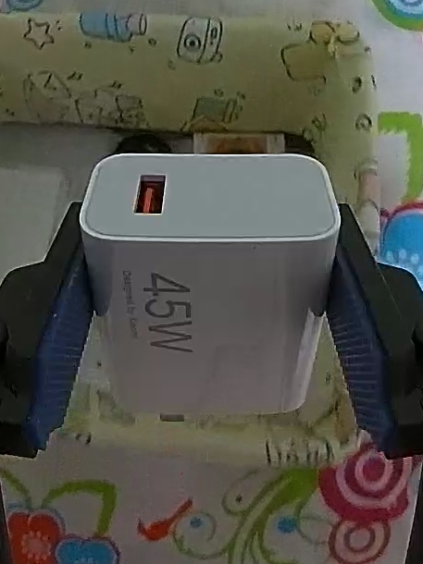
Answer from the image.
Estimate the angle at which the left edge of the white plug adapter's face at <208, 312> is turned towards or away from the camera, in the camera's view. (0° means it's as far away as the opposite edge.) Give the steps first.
Normal (right, down, forward): (-0.01, 0.72, -0.69)
Result: 1 degree away.
